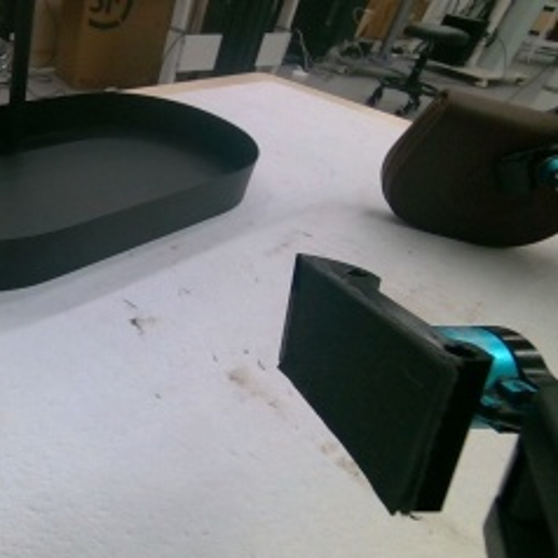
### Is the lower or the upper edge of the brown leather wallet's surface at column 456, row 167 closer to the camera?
Upper

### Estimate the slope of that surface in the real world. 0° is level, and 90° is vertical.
85°

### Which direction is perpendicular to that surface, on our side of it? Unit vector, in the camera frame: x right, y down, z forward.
[-0.17, 0.56, -0.81]

